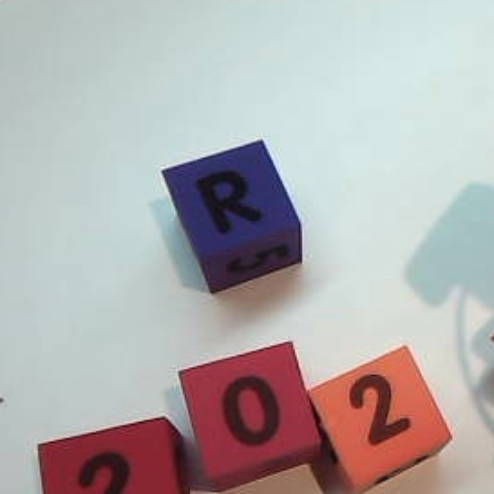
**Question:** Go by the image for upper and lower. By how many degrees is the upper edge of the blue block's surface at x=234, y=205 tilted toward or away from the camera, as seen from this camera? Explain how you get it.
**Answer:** Normal (right, down, forward): [-0.07, -0.36, -0.93]
Result: 24° away.

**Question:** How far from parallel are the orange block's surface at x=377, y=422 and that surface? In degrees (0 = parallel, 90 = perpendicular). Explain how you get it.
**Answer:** Normal (right, down, forward): [-0.07, -0.37, -0.93]
Other normal: [-0.07, -0.36, -0.93]
Result: 1°.

